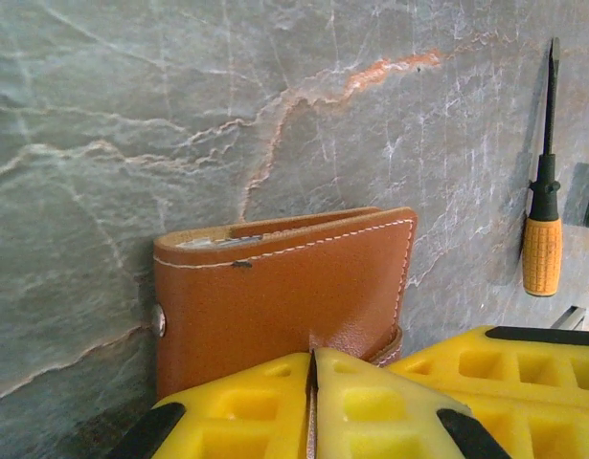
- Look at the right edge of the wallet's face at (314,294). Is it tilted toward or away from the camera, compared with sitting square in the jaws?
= Away.
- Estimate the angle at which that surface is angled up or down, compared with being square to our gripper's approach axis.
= Up by 8°.
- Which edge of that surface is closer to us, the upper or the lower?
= Upper.
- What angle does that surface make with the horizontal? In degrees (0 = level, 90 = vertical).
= 3°.
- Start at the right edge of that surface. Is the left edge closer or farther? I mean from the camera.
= Closer.
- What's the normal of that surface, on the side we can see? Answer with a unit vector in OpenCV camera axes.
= x=0.64, y=0.22, z=-0.74
